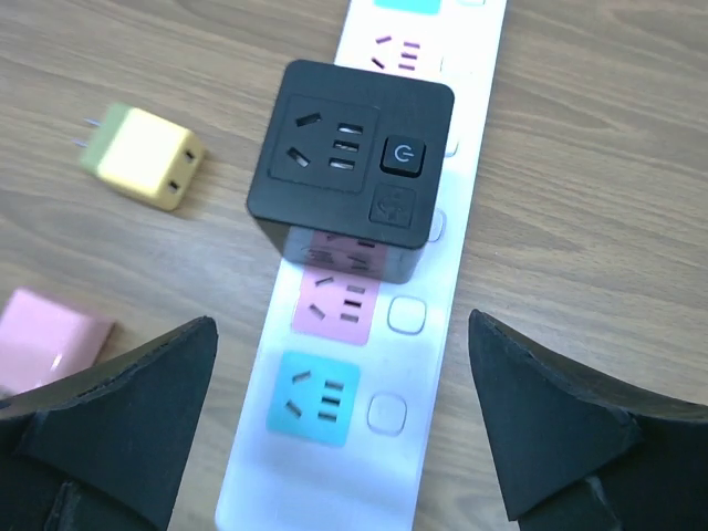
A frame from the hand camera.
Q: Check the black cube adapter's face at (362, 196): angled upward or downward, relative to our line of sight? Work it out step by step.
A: Normal (right, down, forward): [-0.04, -0.21, -0.98]
Result: Upward
